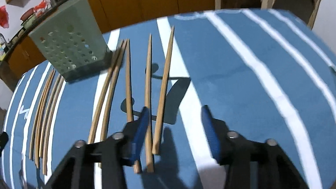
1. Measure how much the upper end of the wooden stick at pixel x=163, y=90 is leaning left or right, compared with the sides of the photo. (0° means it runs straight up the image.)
right by 8 degrees
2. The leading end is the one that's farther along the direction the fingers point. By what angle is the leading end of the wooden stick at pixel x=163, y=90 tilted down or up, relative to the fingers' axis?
up by 33 degrees
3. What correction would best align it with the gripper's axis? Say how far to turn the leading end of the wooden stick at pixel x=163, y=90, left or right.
turn it left by 4 degrees
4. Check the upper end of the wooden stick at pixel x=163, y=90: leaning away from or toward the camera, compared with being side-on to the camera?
away
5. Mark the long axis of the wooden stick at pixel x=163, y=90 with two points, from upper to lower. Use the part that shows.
x=173, y=26 and x=155, y=154
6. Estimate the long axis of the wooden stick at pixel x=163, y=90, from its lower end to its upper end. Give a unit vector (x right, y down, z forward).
(0.09, -0.83, 0.56)
